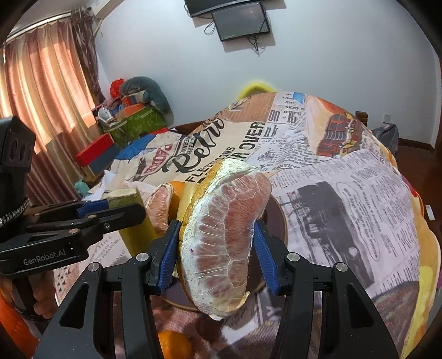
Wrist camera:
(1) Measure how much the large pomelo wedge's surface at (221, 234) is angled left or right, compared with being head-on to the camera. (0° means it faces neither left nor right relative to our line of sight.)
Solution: 25° right.
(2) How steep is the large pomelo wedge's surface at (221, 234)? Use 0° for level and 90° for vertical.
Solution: 50°.
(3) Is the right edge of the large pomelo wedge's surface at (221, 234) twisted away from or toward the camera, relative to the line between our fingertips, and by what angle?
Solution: 23° away from the camera.
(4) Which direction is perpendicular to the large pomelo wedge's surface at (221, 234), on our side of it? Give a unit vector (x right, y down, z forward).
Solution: (0.42, -0.29, -0.86)
